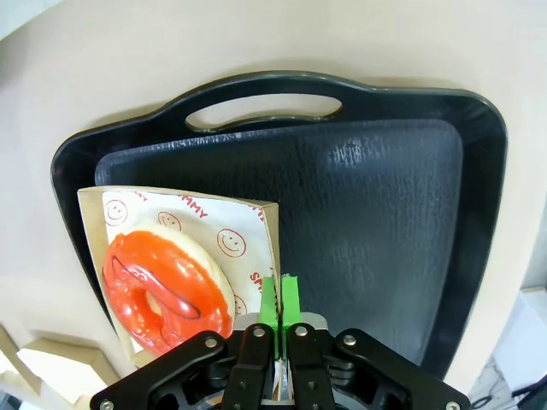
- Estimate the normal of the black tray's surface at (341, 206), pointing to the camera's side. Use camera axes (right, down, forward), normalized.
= x=-0.04, y=0.39, z=-0.92
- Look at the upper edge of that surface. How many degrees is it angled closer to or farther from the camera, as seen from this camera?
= closer by 24 degrees
